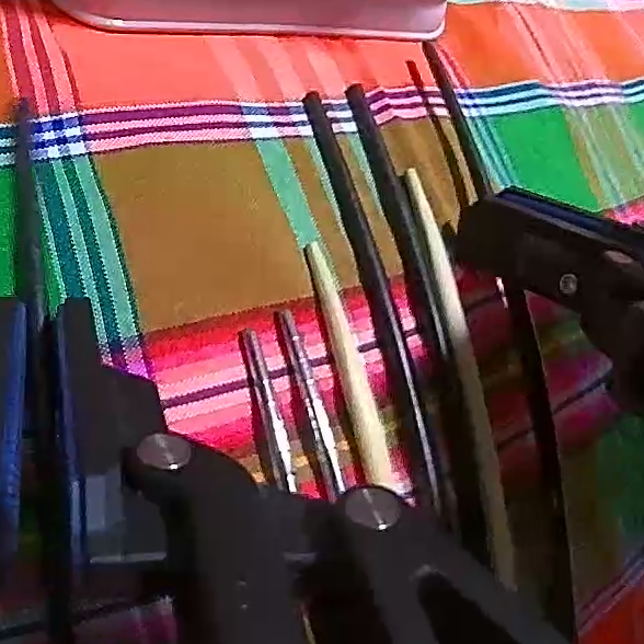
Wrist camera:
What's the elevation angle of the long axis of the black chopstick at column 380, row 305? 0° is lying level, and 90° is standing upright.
2 degrees.
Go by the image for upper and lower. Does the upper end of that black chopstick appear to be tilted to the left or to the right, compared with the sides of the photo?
Left.
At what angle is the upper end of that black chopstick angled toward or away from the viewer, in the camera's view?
12 degrees away.
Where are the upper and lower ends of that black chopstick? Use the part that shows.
column 306, row 94 and column 434, row 519
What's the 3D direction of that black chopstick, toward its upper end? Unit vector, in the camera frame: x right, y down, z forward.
[-0.28, -0.94, 0.19]
